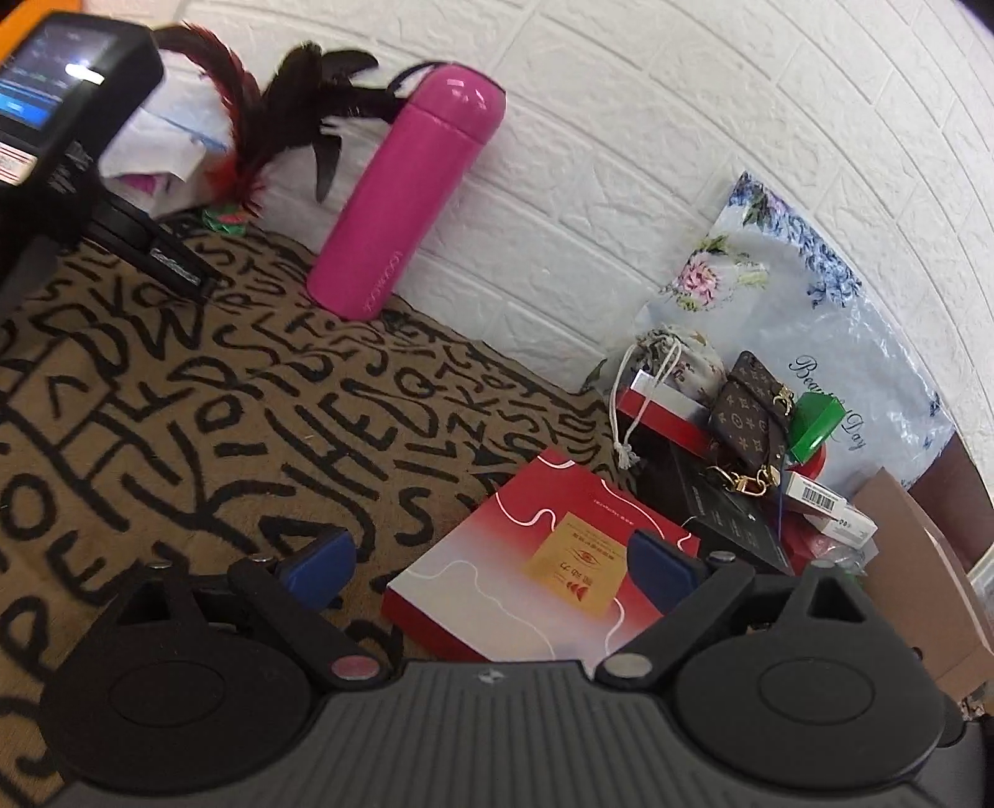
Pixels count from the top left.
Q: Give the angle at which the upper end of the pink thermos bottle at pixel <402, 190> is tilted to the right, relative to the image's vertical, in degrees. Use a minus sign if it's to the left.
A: 31
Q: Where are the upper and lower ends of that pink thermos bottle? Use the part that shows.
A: <481, 72> and <334, 314>
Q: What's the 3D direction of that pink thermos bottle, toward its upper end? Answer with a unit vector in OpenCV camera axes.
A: [0.55, -0.75, -0.38]
